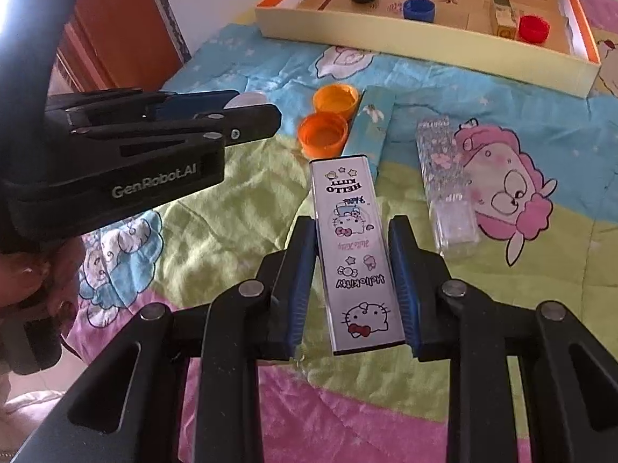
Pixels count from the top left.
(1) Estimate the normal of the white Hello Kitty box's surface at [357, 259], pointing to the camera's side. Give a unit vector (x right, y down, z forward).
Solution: (-0.10, -0.40, -0.91)
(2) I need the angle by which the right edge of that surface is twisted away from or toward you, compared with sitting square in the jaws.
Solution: Away from me by 1 degree
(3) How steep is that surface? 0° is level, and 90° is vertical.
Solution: 6 degrees
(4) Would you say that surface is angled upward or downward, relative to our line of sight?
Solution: Upward
